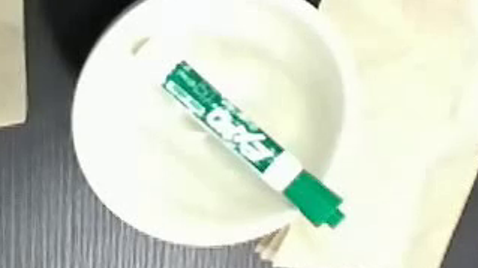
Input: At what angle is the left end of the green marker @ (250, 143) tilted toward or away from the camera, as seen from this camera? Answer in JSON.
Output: {"direction": "toward", "degrees": 1}
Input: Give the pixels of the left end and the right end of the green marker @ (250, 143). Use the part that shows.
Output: (164, 68) and (339, 222)
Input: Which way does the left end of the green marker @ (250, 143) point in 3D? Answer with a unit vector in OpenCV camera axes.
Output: (-0.74, -0.67, 0.00)
